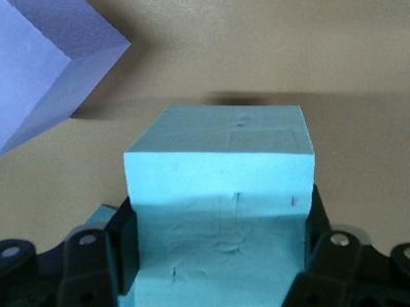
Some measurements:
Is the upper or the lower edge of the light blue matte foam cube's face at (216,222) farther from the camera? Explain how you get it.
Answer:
Normal (right, down, forward): x=-0.14, y=0.35, z=-0.92
Result: Lower.
